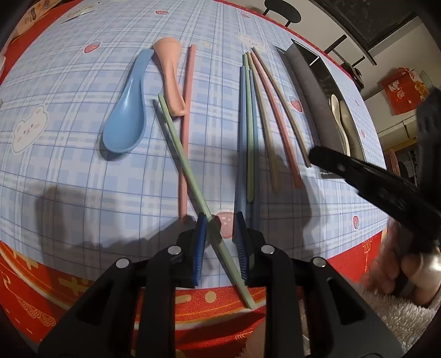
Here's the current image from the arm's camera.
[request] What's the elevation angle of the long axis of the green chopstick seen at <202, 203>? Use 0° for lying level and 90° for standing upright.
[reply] 3 degrees
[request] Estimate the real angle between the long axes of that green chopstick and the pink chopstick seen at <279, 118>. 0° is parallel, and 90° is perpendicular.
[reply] 15 degrees
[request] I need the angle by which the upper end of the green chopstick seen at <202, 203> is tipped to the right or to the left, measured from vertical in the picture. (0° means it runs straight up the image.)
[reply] 23 degrees left
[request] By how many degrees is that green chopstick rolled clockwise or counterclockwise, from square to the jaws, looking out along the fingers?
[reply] 24 degrees CCW
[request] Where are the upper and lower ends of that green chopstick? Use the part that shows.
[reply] <159, 93> and <253, 309>
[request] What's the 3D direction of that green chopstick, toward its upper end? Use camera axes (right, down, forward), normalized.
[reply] x=-0.39, y=-0.92, z=0.03
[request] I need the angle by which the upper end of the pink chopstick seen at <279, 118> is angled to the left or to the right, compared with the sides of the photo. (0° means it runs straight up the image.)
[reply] 19 degrees left
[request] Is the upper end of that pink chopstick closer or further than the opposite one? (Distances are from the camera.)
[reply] further
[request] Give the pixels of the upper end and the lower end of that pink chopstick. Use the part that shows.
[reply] <251, 52> and <298, 188>
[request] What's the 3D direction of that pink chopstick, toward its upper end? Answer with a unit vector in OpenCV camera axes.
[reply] x=-0.17, y=-0.97, z=0.18
